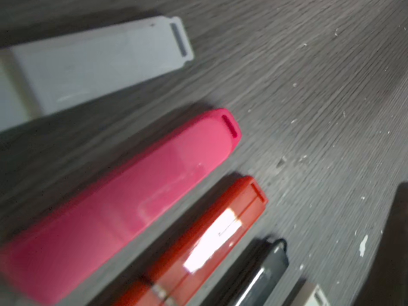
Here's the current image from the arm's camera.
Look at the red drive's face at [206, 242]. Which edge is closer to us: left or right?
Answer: Left.
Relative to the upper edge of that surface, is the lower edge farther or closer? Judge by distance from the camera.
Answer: Farther.
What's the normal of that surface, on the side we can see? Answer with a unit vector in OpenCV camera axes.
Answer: x=0.44, y=0.11, z=-0.89
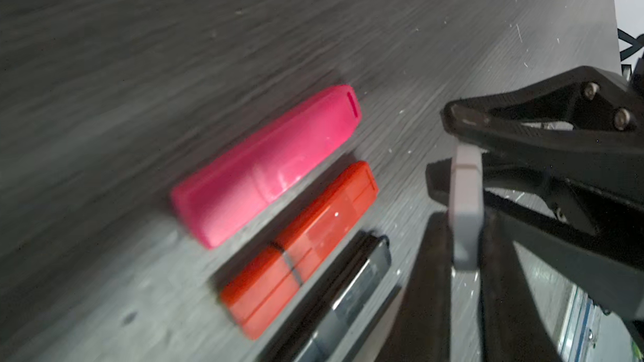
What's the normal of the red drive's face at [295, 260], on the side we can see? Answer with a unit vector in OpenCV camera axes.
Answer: x=0.60, y=0.23, z=-0.77
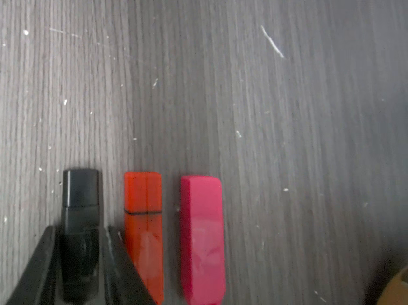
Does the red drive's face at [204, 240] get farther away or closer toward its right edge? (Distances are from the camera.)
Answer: Farther away.
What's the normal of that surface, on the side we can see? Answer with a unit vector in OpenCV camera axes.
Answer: x=0.61, y=0.01, z=-0.79
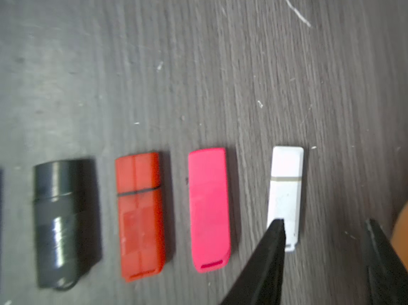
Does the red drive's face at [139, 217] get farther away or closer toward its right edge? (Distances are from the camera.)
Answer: Closer.
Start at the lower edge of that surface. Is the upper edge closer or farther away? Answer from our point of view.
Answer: Closer.
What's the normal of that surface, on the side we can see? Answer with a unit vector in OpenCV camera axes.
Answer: x=-0.17, y=0.10, z=-0.98
